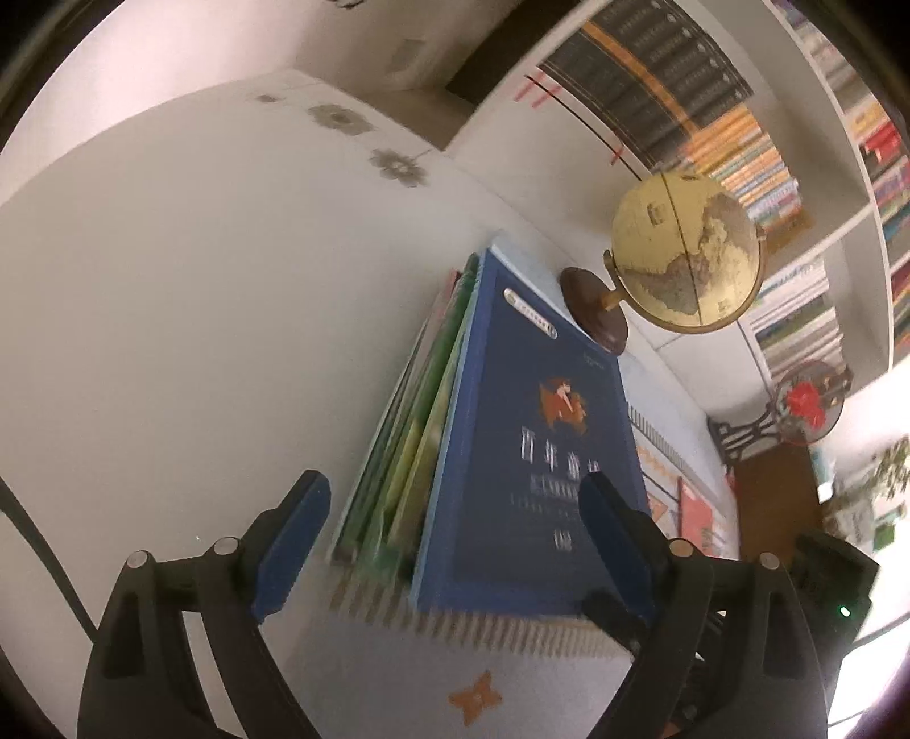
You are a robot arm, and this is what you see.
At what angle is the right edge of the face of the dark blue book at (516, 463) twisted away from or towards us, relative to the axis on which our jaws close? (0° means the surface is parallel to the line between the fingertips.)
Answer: 34 deg away
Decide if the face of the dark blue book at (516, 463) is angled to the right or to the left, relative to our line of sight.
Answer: Right
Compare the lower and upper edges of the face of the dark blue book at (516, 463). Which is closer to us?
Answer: Lower
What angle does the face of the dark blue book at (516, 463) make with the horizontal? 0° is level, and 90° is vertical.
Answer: 2 deg
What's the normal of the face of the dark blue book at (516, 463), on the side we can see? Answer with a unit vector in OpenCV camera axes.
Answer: x=0.57, y=-0.44, z=-0.69
